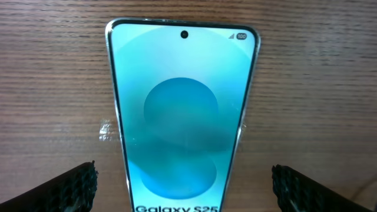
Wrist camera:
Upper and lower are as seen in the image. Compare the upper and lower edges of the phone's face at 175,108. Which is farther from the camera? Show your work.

Normal (right, down, forward): [0.05, 0.47, -0.88]
Result: The lower edge

